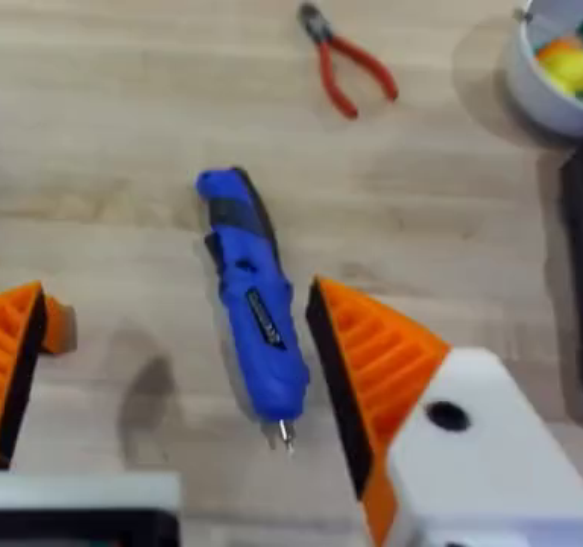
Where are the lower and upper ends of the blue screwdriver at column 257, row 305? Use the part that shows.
column 291, row 452 and column 224, row 166
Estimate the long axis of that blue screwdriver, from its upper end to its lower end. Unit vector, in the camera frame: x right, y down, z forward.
(0.24, 0.92, -0.30)
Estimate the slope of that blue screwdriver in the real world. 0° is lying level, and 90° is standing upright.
2°
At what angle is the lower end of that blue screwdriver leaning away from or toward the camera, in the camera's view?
toward by 16°
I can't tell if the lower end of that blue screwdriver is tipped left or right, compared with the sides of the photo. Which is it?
right
